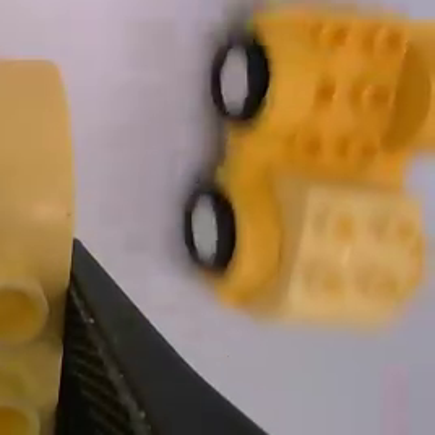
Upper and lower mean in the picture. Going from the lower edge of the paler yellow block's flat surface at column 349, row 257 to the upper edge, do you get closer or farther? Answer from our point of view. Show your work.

Normal (right, down, forward): [0.38, 0.40, -0.84]
Result: closer

